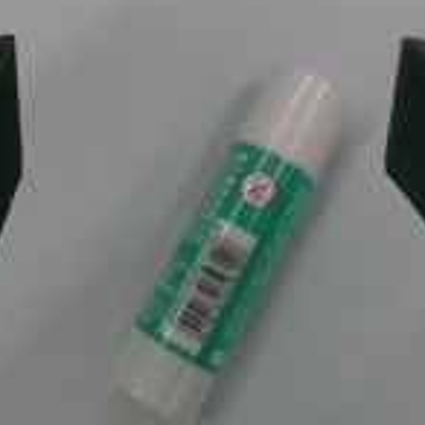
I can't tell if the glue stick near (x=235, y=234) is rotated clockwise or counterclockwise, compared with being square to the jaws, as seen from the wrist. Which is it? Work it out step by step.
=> Ends: upper (x=317, y=76); lower (x=145, y=406)
Axis, lower to upper (right, down, forward): (0.48, -0.87, 0.10)
Fingers: (-0.07, -0.50, 0.87)
Result: Clockwise
